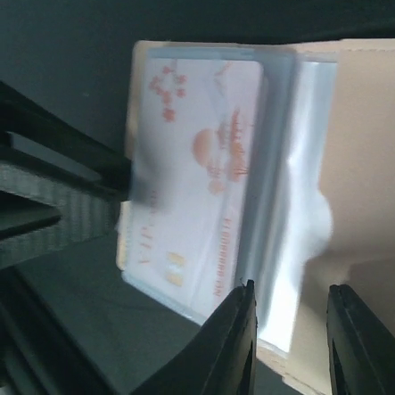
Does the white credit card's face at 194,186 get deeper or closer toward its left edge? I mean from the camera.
Deeper.
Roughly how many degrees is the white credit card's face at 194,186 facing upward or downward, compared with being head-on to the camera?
7 degrees down.
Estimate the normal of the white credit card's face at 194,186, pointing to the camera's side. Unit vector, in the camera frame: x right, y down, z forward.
[-0.71, 0.11, -0.69]
